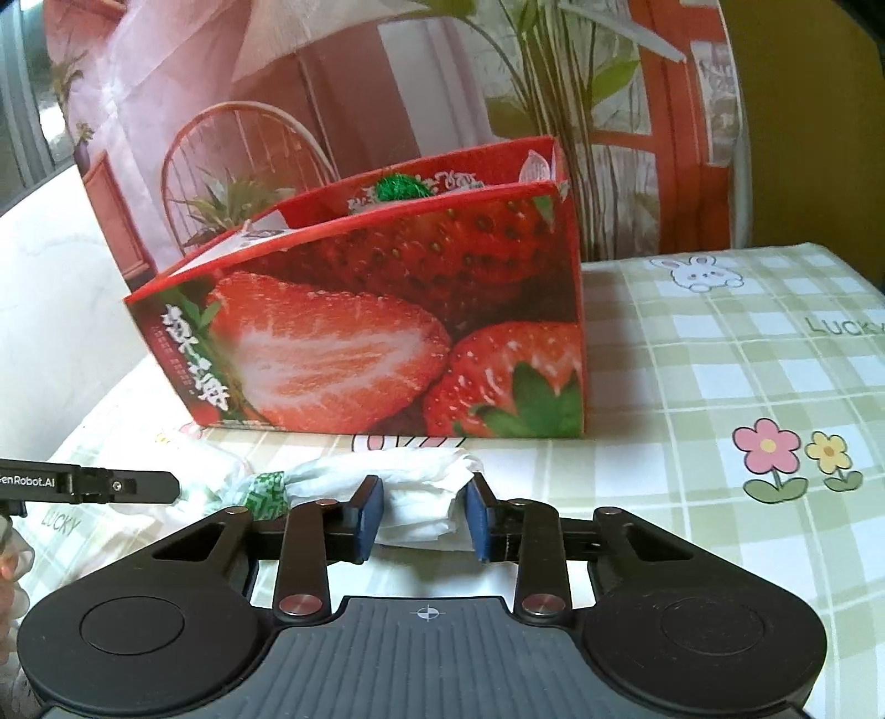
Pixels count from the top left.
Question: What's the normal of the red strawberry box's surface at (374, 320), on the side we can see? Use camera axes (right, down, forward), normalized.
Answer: (-0.26, 0.58, -0.77)

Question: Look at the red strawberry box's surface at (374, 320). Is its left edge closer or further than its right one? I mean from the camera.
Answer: Further.

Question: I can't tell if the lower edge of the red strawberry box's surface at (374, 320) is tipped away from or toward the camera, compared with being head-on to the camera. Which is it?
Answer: Away from the camera.

